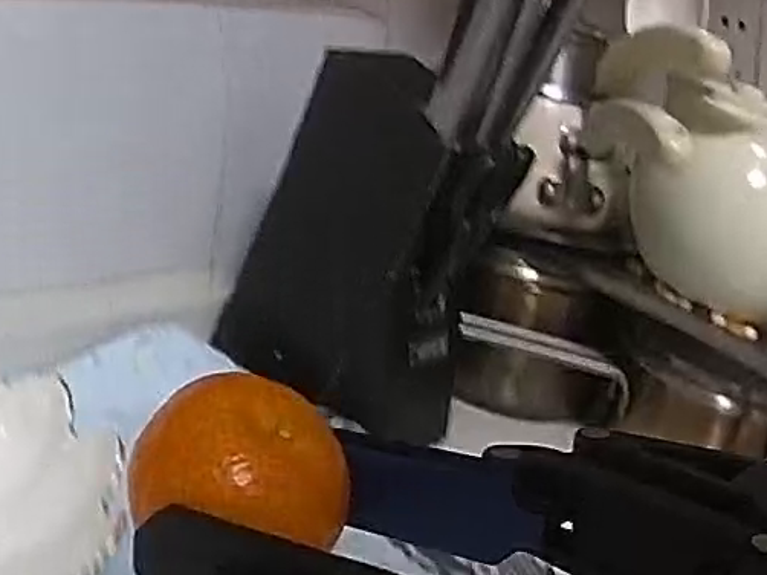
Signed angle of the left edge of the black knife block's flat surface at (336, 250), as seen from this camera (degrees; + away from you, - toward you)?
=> 41
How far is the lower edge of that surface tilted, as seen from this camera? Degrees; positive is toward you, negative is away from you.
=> -8
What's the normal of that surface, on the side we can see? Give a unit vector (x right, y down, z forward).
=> (-0.62, 0.12, -0.77)
